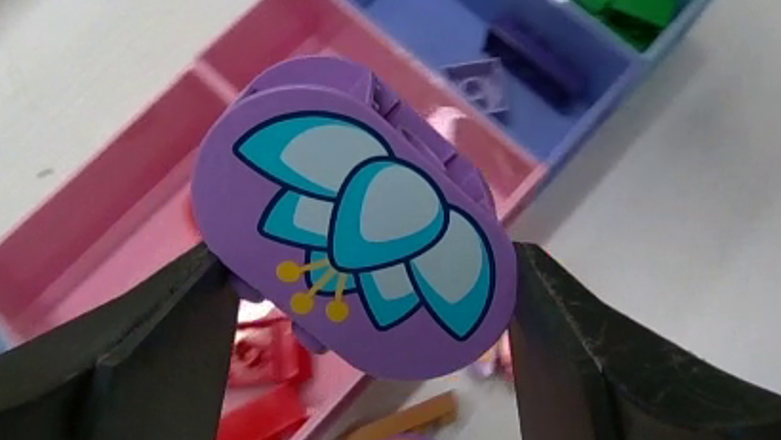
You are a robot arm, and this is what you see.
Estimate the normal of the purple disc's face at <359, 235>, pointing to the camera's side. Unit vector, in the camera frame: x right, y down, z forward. x=0.00, y=0.38, z=-0.92
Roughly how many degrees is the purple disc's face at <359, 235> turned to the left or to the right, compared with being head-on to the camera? 2 deg left.
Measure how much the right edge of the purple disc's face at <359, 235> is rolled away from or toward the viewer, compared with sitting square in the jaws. 1 deg away.
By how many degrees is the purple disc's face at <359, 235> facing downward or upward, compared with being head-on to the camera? 24 deg down.
